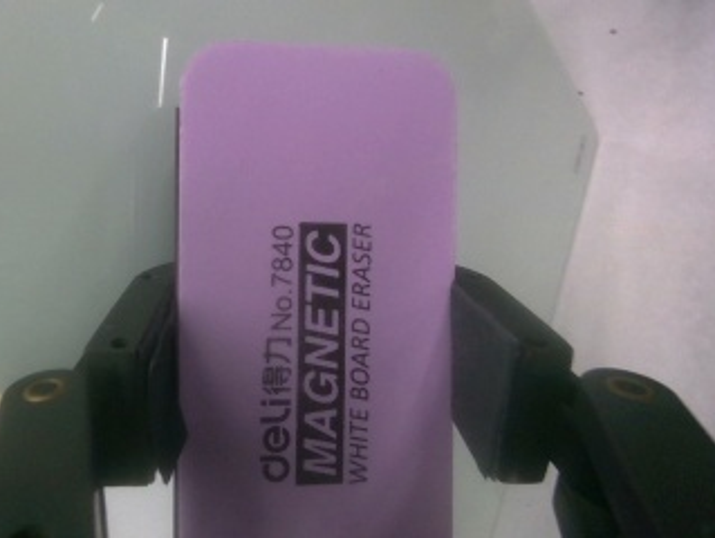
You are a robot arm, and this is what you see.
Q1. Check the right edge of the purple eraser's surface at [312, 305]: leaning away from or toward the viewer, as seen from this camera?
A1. away

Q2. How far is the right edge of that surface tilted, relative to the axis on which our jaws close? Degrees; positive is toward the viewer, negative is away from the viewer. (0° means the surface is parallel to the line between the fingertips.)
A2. -4

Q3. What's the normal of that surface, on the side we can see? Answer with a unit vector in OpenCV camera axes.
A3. [0.27, -0.04, -0.96]

